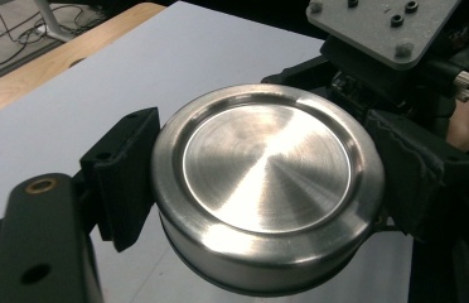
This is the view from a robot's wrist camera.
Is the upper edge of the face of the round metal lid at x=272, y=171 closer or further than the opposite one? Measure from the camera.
further

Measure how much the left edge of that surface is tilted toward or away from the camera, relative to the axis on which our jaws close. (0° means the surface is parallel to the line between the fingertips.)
0 degrees

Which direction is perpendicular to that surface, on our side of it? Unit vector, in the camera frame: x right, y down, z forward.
[-0.03, -0.61, -0.79]

